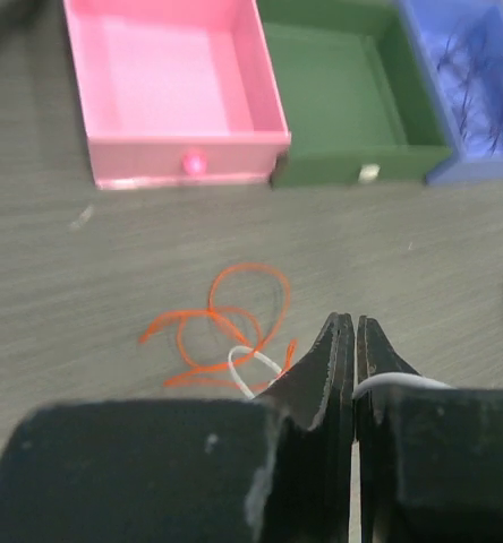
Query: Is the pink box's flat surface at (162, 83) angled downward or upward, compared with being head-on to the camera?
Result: up
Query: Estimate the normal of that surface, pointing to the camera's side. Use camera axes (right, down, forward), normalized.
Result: [0.22, -0.27, -0.94]
